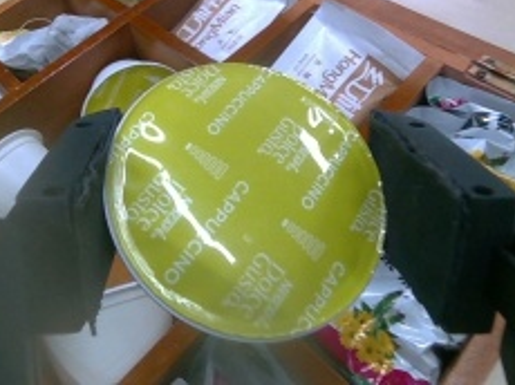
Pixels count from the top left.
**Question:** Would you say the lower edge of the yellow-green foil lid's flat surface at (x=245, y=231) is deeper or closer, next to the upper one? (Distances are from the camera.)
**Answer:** closer

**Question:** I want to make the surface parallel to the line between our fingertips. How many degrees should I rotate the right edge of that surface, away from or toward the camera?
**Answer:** turn it toward the camera by 5°

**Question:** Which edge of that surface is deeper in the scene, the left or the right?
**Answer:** right

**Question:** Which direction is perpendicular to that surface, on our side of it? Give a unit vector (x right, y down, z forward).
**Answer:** x=0.20, y=-0.24, z=-0.95

